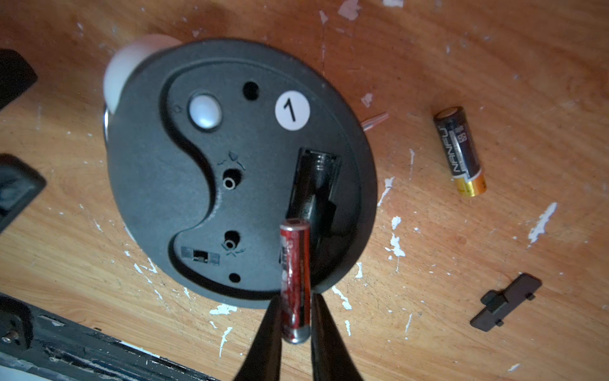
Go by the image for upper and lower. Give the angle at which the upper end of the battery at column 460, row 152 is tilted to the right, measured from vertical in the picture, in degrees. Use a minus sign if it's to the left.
-17

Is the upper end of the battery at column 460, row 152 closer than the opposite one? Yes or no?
Yes

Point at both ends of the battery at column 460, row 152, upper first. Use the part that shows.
column 447, row 108 and column 473, row 196

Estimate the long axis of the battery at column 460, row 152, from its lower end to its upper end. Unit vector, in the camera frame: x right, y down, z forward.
(-0.49, -0.81, -0.33)

